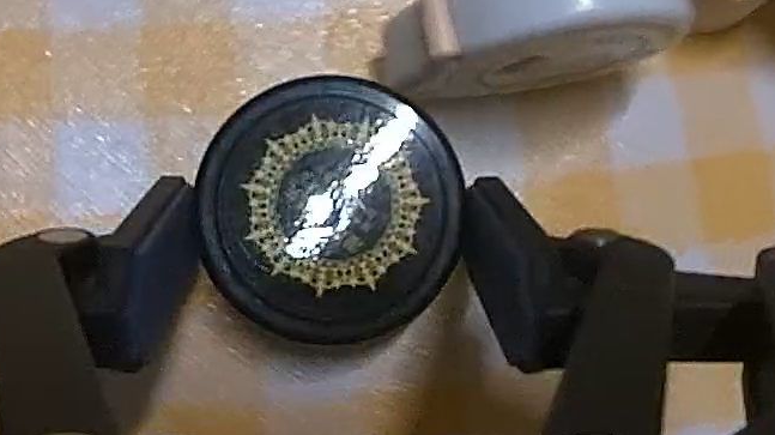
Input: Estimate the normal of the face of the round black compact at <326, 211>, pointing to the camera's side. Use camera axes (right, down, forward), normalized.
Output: (0.05, -0.04, -1.00)
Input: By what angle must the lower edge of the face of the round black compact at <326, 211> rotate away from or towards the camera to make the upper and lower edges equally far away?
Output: Turn it 3° away from the camera.
